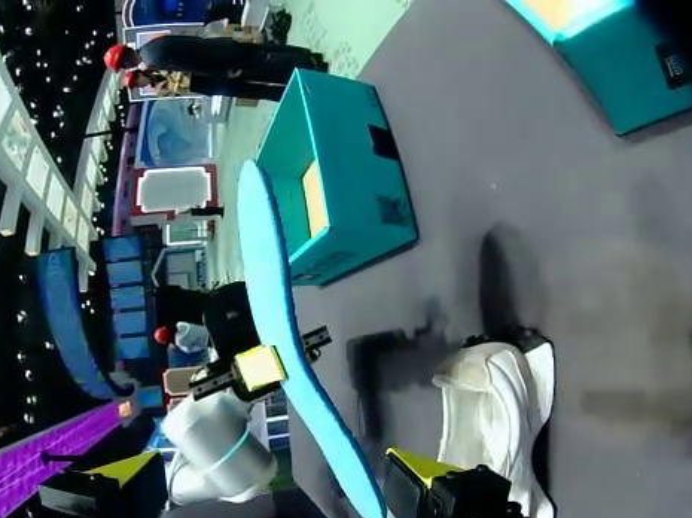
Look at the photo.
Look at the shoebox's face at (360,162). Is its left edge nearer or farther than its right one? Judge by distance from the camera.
Nearer.
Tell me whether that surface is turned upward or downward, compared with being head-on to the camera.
Up.
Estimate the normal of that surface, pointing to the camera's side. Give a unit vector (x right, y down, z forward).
x=0.47, y=-0.27, z=-0.84
